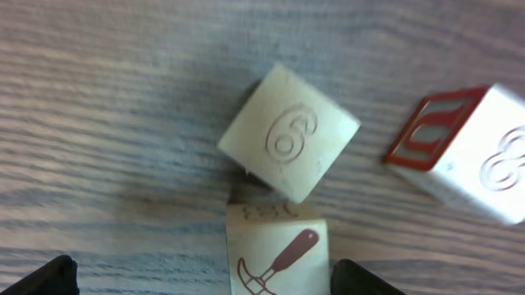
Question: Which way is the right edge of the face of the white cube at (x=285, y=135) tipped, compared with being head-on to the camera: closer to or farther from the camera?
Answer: farther

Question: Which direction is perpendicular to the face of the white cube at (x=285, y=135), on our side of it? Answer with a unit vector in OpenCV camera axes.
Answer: [0.09, 0.04, -1.00]

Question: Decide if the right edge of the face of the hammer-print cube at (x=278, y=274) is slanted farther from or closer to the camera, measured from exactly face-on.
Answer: farther

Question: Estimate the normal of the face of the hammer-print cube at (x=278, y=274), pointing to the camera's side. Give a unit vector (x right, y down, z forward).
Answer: [0.10, 0.03, -0.99]

